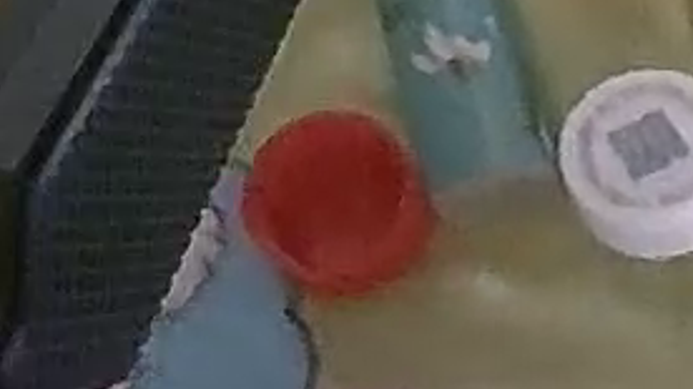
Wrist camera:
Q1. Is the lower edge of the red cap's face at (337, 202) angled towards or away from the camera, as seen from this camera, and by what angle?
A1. towards the camera by 20°

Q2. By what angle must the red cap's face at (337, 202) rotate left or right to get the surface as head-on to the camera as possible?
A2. turn it right by 21°

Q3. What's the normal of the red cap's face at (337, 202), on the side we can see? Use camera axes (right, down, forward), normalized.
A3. [-0.33, -0.32, -0.89]

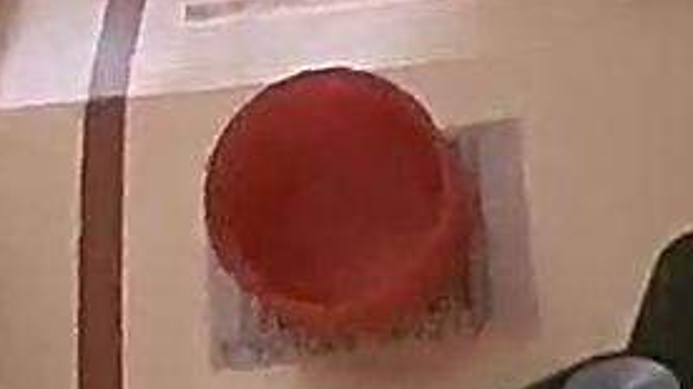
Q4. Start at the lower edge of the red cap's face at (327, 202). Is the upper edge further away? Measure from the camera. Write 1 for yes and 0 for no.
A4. 1

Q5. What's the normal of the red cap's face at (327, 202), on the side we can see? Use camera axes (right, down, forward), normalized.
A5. [-0.27, -0.23, -0.94]

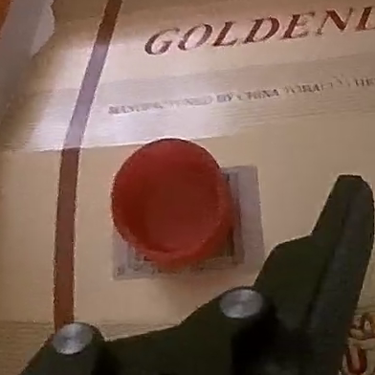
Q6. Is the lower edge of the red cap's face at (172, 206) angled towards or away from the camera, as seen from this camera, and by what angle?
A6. towards the camera by 9°

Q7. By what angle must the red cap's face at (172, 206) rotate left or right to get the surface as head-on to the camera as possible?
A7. turn it right by 17°

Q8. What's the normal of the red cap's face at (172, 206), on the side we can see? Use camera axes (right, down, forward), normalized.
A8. [-0.26, -0.18, -0.95]

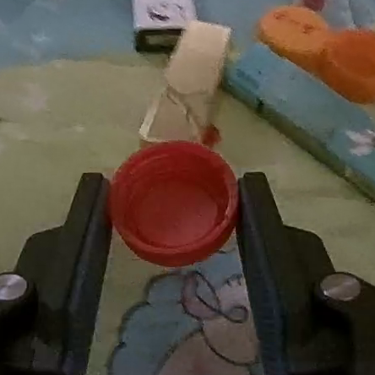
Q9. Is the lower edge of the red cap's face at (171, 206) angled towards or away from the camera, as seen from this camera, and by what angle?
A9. towards the camera by 10°

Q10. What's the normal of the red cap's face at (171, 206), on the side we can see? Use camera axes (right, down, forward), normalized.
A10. [0.08, -0.21, -0.98]

